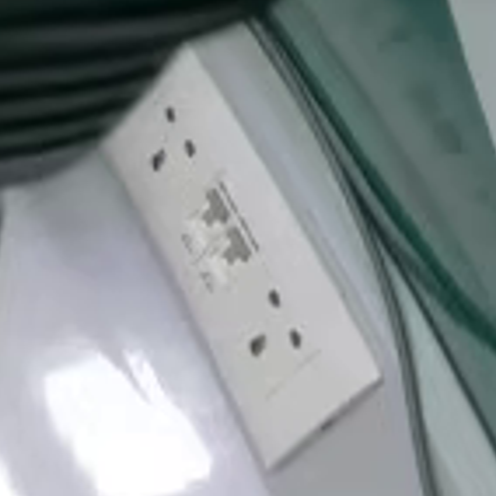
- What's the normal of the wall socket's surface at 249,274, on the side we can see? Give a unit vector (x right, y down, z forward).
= x=-0.46, y=-0.12, z=-0.88
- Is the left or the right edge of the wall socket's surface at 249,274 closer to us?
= right
